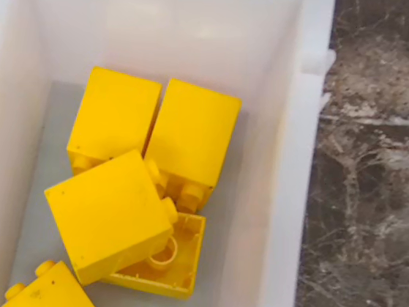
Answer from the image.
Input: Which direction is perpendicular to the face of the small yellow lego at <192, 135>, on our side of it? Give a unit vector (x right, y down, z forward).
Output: x=0.15, y=-0.38, z=-0.91
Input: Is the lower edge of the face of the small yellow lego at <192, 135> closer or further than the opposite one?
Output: closer
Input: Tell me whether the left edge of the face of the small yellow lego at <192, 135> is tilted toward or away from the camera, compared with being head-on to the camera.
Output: toward the camera
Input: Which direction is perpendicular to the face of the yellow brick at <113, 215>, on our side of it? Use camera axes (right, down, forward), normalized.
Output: x=0.15, y=-0.39, z=-0.91
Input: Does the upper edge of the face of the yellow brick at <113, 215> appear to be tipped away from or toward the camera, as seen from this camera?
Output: away from the camera
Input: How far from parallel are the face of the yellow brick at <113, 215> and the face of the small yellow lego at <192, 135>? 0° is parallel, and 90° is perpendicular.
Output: 1 degree
